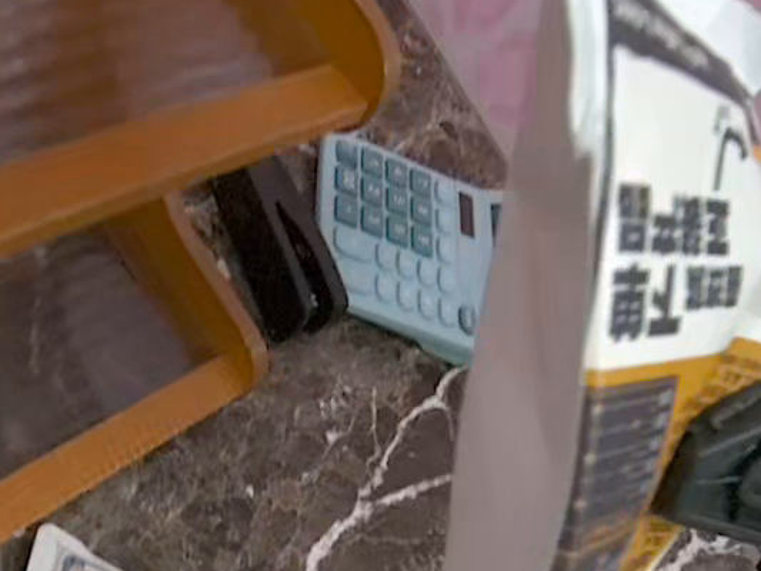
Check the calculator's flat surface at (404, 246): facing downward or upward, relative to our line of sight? Up
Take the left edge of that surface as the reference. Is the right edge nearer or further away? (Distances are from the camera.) Further away
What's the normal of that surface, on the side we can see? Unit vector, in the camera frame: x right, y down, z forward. [0.51, -0.54, -0.67]
